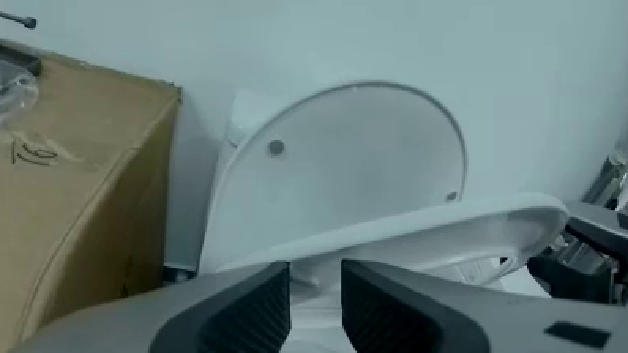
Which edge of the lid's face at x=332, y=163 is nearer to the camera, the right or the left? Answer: Left
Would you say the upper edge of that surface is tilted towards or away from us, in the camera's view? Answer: Towards
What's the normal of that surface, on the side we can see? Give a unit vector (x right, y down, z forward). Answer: (0.25, 0.51, -0.82)
